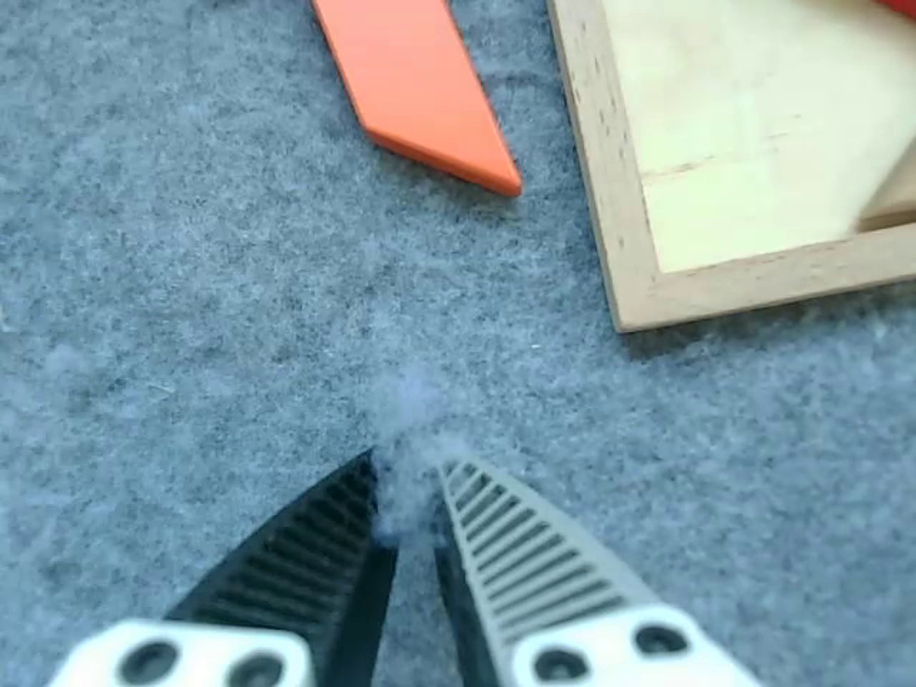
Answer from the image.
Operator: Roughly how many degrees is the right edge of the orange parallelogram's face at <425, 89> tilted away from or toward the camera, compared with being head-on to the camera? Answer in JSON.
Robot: {"direction": "toward", "degrees": 8}
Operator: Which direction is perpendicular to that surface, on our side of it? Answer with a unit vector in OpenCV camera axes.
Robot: x=-0.08, y=-0.07, z=-0.99
